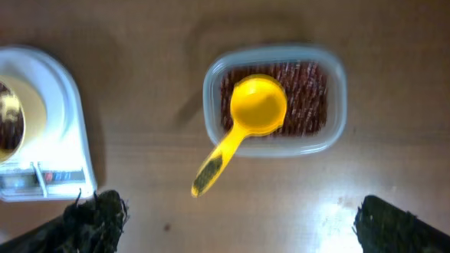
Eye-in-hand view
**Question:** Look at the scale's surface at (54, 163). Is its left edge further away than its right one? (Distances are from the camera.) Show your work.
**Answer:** Normal (right, down, forward): x=-0.12, y=0.30, z=-0.95
Result: Yep.

